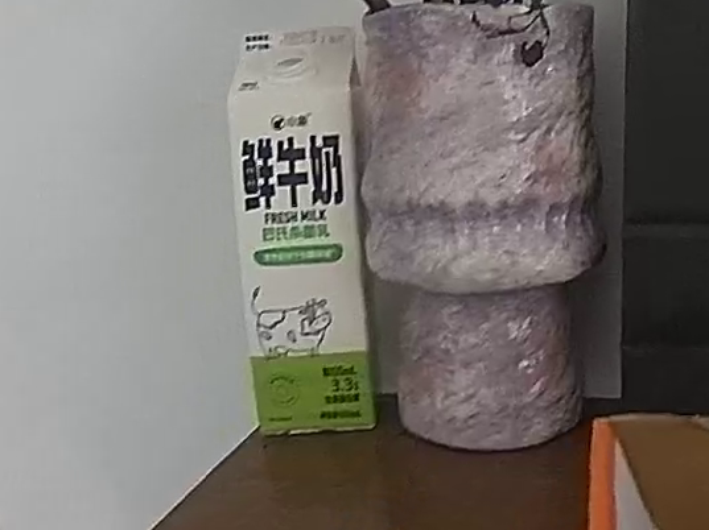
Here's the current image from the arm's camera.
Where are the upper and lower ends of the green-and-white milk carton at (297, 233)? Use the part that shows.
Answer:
(286, 31) and (320, 434)
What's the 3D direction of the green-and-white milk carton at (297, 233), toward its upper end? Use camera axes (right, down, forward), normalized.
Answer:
[-0.09, -0.98, -0.18]
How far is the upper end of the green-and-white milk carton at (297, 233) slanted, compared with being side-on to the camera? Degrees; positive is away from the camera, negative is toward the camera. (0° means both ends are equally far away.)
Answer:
-9
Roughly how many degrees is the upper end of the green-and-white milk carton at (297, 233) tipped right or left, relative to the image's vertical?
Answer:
Left by 5 degrees
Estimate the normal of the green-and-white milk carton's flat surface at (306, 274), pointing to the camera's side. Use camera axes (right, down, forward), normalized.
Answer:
[-0.12, 0.20, -0.97]
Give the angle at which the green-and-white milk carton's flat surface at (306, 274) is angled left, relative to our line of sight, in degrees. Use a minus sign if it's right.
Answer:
10
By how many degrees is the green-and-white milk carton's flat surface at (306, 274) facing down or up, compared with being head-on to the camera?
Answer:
Down by 12 degrees
